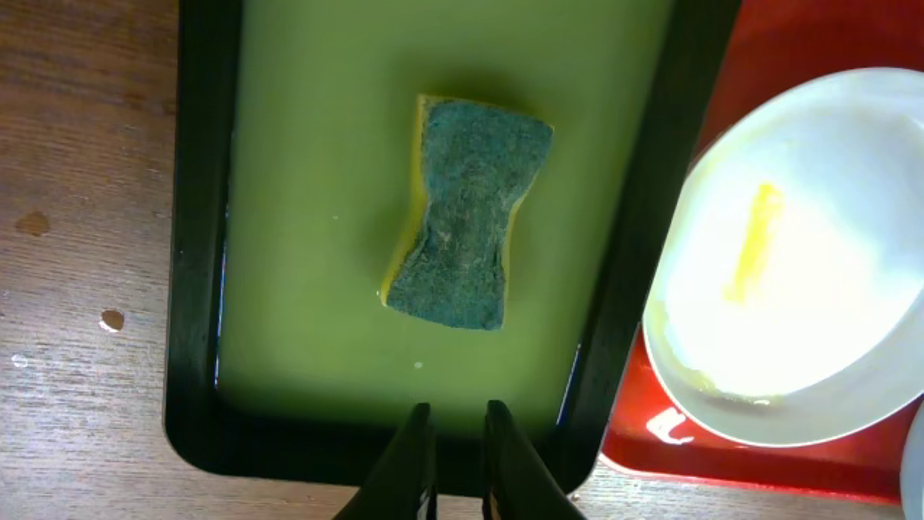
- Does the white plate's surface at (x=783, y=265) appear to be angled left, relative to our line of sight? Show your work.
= Normal (right, down, forward): x=0.09, y=0.27, z=-0.96
Result: no
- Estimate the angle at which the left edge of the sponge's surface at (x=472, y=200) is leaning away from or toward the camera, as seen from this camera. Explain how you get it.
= Normal (right, down, forward): x=0.05, y=0.27, z=-0.96
Result: 4° toward
